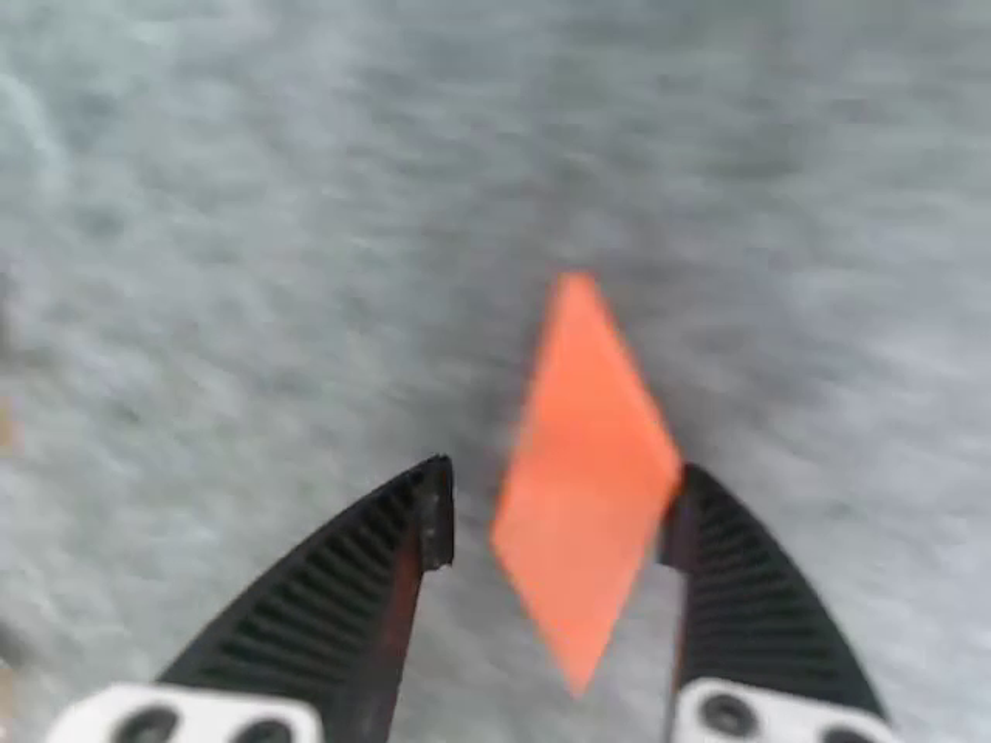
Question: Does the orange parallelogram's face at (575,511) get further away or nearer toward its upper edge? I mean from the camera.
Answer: Nearer

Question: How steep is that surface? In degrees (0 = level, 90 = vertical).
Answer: 8°

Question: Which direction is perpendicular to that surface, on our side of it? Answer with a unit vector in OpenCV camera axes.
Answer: [-0.12, 0.34, -0.93]

